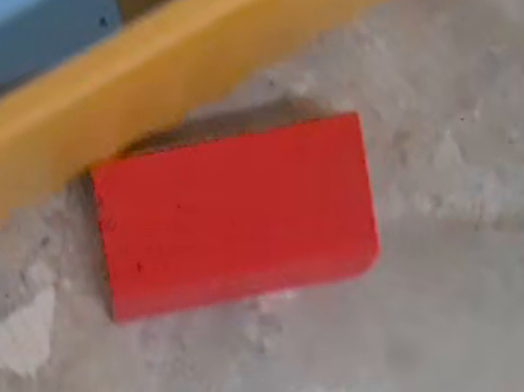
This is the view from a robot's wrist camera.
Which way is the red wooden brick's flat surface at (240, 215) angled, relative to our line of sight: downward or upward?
up
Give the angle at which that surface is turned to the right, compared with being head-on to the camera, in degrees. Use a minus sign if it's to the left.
6
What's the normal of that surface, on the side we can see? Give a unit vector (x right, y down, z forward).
x=0.11, y=-0.31, z=-0.94
